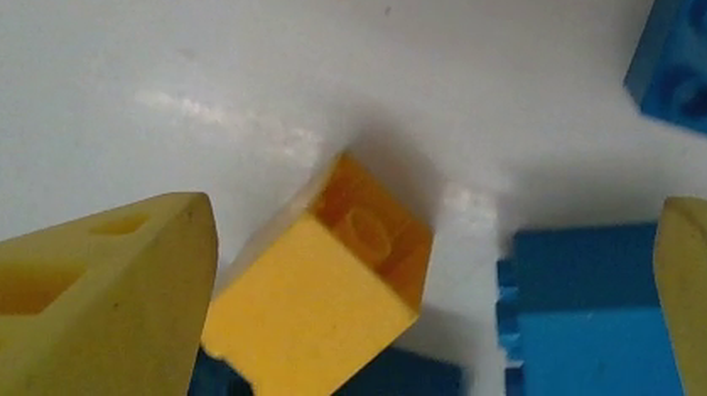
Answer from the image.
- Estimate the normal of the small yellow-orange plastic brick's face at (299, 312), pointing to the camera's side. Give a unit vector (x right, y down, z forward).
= (-0.21, 0.43, -0.88)
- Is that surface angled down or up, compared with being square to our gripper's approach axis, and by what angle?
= Up by 18 deg
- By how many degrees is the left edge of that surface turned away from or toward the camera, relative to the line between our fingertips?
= Away by 6 deg
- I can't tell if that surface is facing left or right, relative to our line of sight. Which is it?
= Left
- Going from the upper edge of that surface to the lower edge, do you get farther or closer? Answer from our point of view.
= Farther
